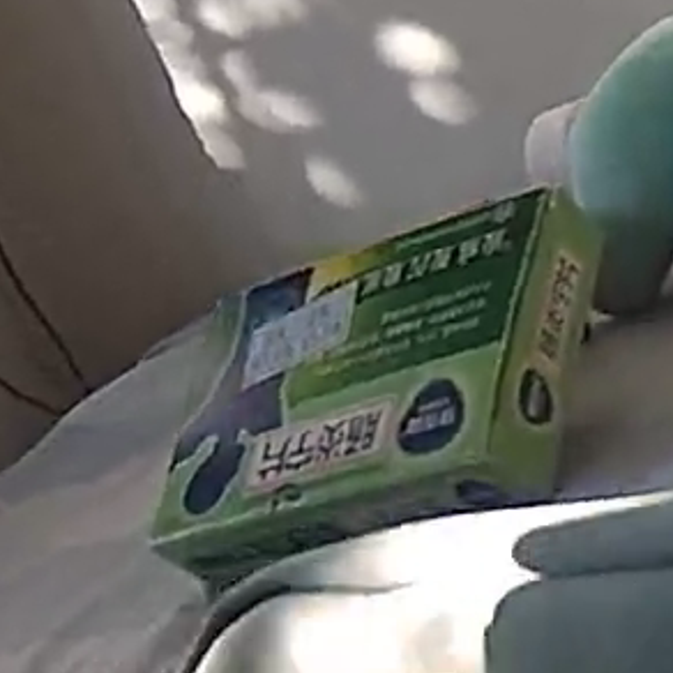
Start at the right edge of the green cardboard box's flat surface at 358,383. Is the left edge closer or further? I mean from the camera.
Further.
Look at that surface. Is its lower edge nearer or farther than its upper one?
Nearer.
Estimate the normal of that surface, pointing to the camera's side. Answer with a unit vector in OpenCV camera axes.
[-0.66, -0.52, -0.54]
